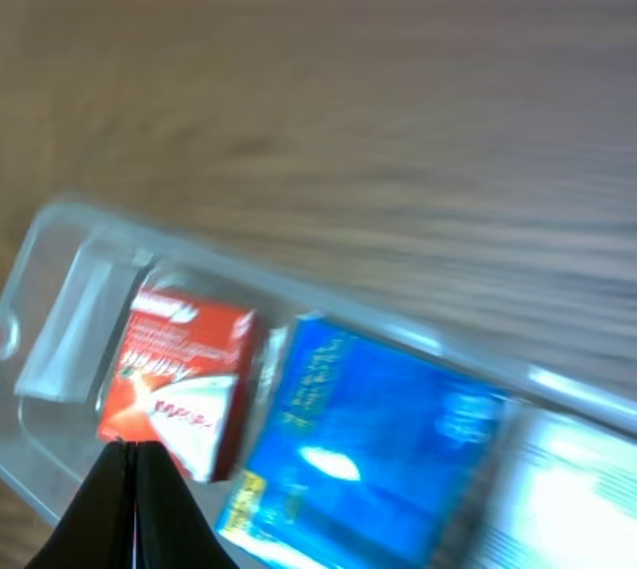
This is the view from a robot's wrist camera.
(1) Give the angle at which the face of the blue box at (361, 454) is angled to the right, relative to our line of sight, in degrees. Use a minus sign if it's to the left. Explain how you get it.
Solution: Normal (right, down, forward): (-0.21, -0.21, -0.96)
Result: -8
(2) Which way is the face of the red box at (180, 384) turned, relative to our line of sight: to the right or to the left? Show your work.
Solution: Normal (right, down, forward): (-0.16, -0.13, -0.98)
Result: To the left.
